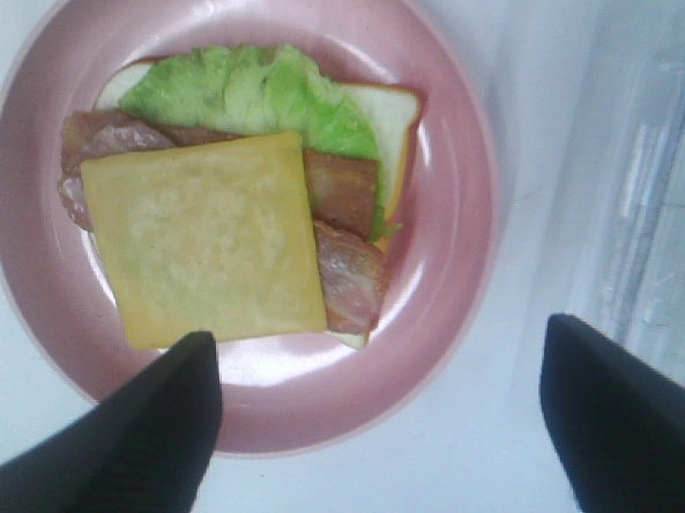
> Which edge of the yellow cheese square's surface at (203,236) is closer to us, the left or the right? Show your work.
Normal (right, down, forward): x=-0.08, y=0.26, z=-0.96
Result: right
